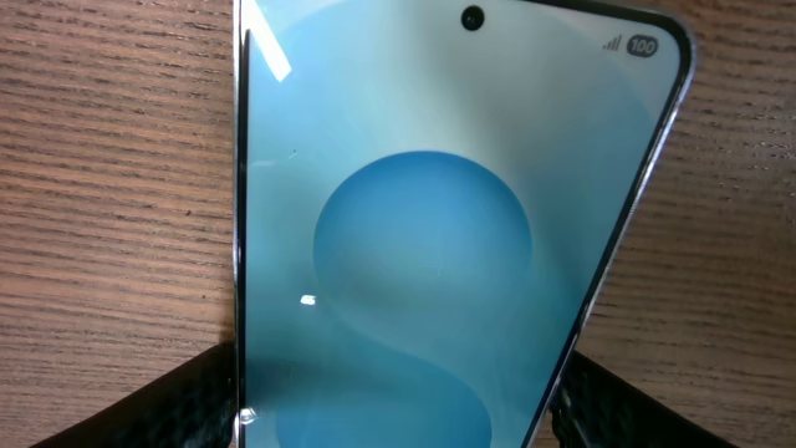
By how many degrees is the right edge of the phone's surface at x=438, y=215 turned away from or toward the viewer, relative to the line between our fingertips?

Away by 2°.

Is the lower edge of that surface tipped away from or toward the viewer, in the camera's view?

Away.

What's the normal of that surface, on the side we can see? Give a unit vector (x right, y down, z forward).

x=0.03, y=0.36, z=-0.93

